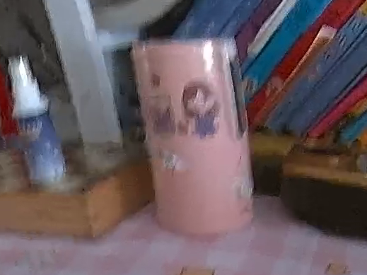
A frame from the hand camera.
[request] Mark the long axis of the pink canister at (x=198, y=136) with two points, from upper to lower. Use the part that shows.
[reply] (x=186, y=38) and (x=206, y=235)
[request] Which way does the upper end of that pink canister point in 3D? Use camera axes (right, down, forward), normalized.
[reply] [-0.07, -0.97, -0.21]
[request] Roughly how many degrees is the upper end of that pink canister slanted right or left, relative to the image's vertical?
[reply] left by 6°
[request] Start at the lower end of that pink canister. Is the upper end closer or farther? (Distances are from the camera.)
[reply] closer
